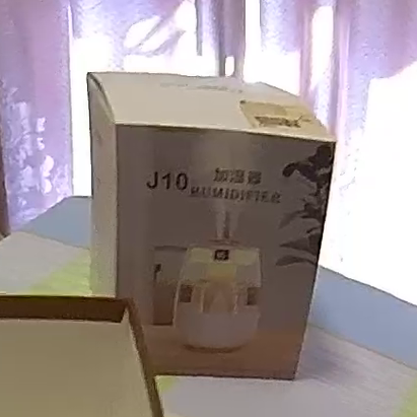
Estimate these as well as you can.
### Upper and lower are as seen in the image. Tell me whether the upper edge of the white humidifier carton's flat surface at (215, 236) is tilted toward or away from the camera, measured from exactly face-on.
toward

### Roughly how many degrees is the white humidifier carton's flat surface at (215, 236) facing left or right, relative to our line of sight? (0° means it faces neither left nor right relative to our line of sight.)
right by 15 degrees

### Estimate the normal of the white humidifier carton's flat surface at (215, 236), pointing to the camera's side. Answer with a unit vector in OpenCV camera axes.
x=0.22, y=0.40, z=-0.89

